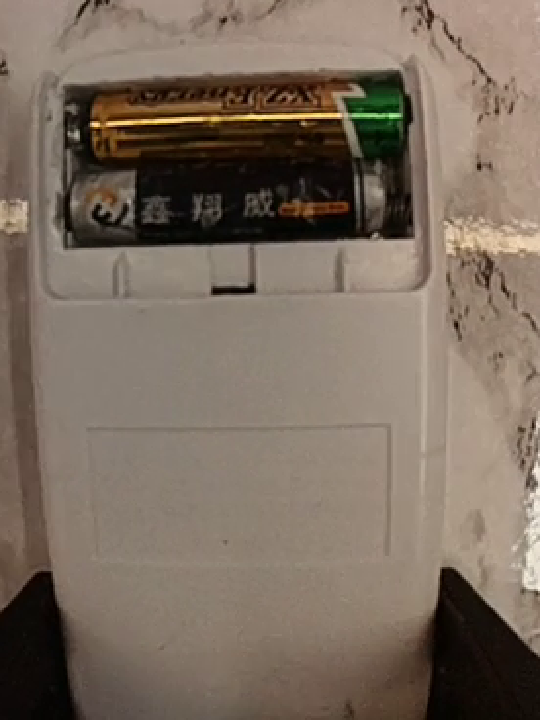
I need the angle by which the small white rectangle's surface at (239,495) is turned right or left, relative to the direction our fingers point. Left by 3 degrees.
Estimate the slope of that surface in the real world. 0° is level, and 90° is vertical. 1 degree.
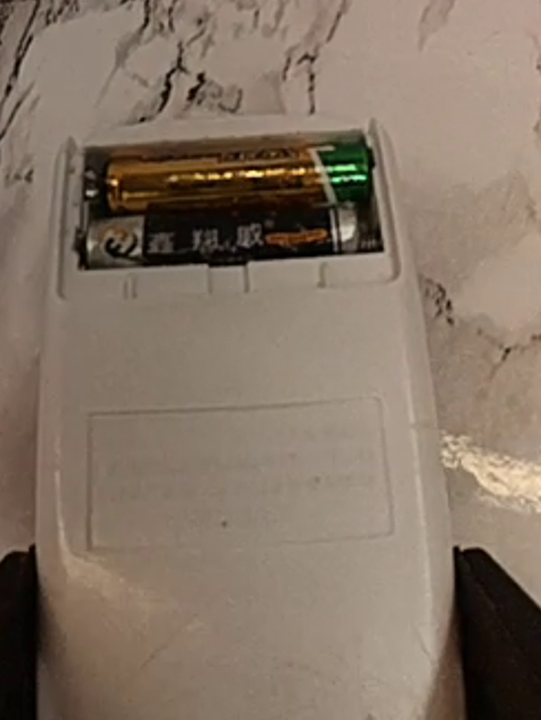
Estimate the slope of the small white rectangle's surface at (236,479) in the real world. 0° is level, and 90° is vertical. 13 degrees.
